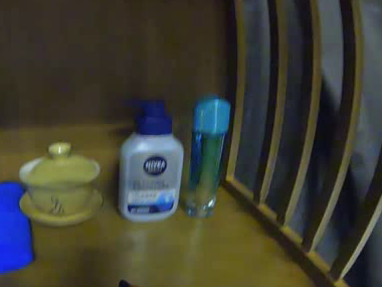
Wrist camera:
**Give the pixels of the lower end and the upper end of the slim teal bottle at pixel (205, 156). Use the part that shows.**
(193, 216) and (213, 96)

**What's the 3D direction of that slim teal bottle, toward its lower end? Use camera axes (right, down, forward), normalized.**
(-0.11, 0.92, 0.38)

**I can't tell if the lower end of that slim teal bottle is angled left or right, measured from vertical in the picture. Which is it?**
left

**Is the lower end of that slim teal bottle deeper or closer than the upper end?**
deeper

